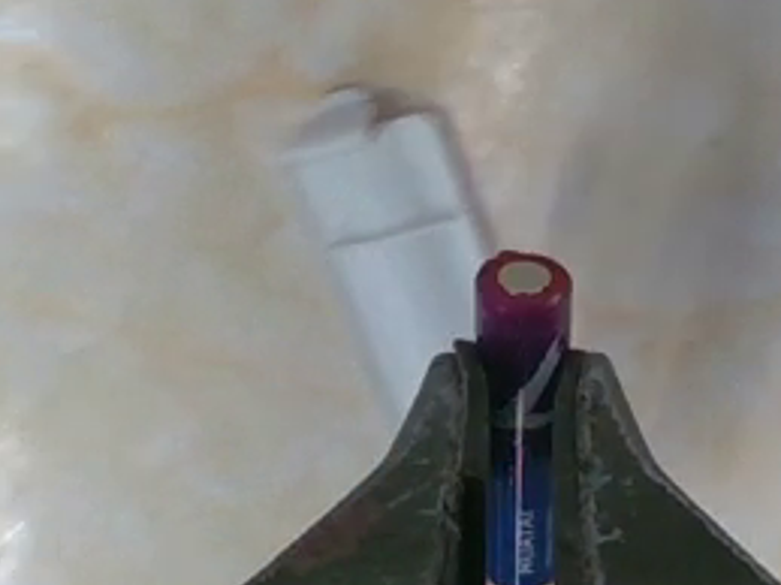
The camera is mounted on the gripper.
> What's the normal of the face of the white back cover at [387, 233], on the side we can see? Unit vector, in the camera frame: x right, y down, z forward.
[-0.30, 0.45, -0.84]
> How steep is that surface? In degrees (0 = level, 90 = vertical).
1 degree
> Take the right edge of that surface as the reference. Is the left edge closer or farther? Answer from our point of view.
farther
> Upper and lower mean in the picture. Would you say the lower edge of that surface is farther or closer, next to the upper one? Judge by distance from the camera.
farther
